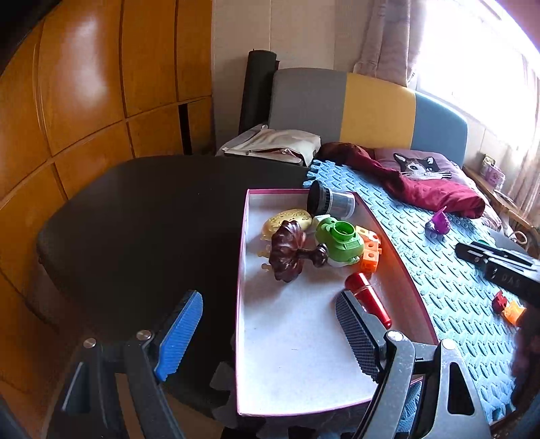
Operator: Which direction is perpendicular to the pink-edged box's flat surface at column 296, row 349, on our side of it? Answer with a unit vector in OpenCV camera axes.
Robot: (0.03, -0.80, -0.61)
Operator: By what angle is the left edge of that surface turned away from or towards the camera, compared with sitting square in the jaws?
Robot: 0°
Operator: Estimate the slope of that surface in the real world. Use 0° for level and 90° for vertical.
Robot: 2°
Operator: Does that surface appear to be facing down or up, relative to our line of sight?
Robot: up
